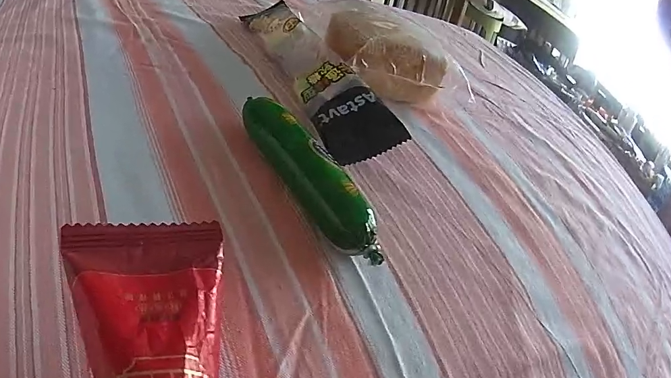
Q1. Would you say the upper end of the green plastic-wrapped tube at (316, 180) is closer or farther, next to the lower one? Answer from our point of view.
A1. Farther.

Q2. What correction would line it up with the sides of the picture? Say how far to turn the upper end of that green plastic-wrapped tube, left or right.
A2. Turn it 38 degrees right.

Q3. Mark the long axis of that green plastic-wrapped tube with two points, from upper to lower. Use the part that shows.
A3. (248, 99) and (377, 266)

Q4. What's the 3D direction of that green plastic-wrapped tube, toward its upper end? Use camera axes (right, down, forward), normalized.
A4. x=-0.54, y=-0.69, z=0.49

